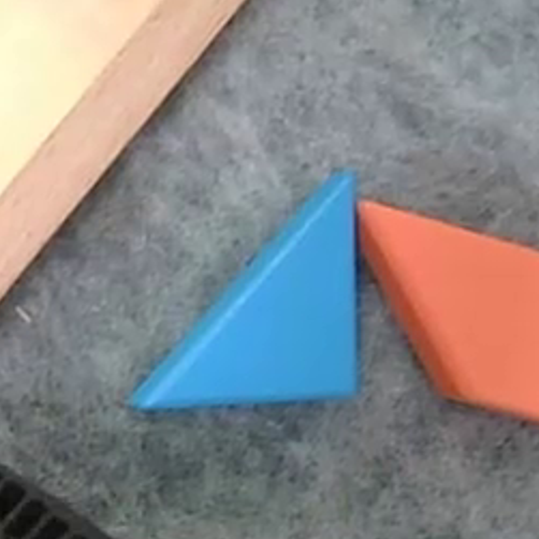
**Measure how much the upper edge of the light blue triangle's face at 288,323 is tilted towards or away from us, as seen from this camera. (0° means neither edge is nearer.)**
Away from us by 4 deg

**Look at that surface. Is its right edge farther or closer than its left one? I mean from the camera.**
Farther

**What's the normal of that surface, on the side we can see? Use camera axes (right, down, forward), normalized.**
[0.33, -0.11, -0.94]

